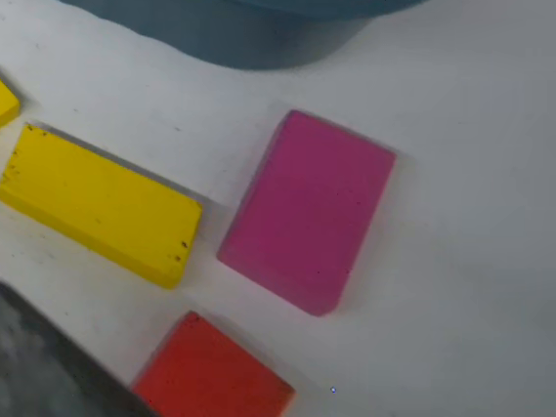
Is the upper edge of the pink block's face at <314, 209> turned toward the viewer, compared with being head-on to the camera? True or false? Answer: false
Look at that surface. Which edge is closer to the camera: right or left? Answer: the left edge
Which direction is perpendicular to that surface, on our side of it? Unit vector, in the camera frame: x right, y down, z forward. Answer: x=0.31, y=-0.31, z=-0.90
